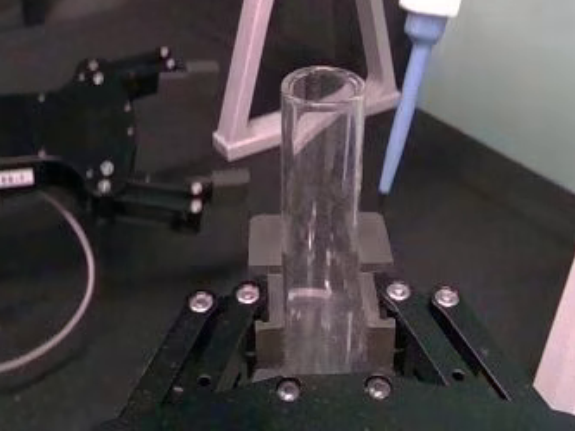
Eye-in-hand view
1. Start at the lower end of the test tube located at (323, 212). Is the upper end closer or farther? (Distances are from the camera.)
closer
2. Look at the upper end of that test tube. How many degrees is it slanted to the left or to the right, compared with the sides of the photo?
0 degrees
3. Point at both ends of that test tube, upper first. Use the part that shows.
(324, 66) and (322, 374)
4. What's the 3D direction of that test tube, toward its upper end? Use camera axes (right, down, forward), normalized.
[-0.01, -0.85, -0.53]
